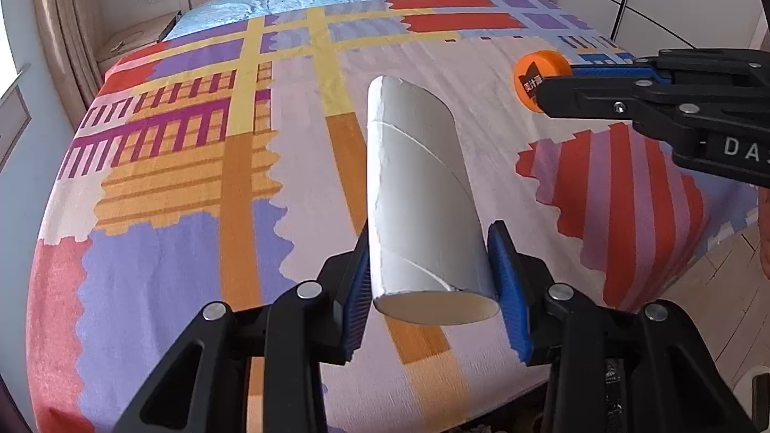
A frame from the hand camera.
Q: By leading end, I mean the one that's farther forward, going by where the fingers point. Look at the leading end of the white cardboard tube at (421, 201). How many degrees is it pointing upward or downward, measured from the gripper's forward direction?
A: Upward by 34 degrees
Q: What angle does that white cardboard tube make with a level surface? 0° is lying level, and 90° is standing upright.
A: 5 degrees
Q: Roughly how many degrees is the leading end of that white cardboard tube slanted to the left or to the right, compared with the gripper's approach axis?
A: To the left by 9 degrees
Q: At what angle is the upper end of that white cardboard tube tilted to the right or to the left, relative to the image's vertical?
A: To the left by 8 degrees
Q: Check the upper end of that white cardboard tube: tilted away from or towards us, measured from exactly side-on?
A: Away from us
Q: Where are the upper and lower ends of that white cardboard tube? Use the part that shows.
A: (405, 72) and (440, 329)
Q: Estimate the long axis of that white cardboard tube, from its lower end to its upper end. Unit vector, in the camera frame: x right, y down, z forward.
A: (-0.05, -0.87, 0.49)
